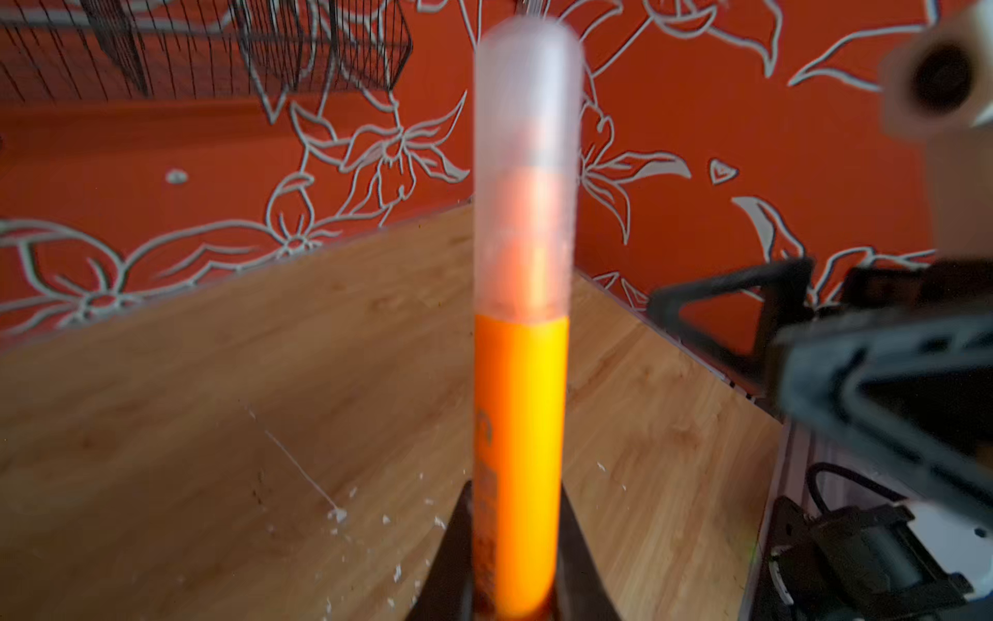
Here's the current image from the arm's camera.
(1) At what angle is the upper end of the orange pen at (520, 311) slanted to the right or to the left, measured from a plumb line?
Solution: 22 degrees left
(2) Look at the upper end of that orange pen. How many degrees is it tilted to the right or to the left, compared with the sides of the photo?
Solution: 1 degree right
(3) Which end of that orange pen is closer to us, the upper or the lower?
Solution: upper
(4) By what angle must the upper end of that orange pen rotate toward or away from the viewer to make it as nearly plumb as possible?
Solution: turn it 27 degrees toward the viewer
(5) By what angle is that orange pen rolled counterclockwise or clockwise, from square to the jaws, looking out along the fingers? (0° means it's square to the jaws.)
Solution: 1 degree CW
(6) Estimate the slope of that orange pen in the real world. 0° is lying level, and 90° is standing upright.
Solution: 56 degrees
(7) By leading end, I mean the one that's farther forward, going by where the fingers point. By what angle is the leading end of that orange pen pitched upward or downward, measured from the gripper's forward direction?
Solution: 74 degrees up
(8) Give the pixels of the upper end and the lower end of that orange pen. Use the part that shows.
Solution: (527, 16) and (514, 619)
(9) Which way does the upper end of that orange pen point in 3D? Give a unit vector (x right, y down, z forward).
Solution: (0.01, -0.98, -0.22)
